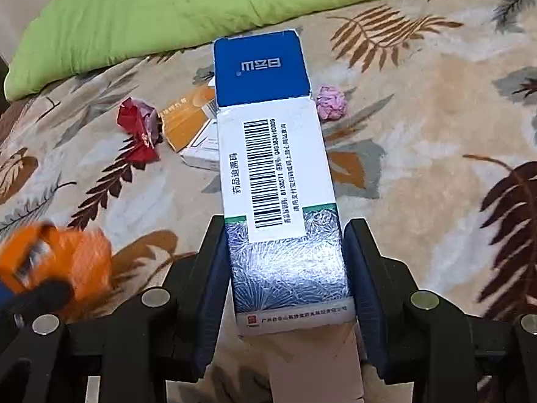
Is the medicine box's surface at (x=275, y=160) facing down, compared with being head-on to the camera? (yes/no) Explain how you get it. Normal (right, down, forward): x=-0.07, y=-0.26, z=-0.96
Result: no
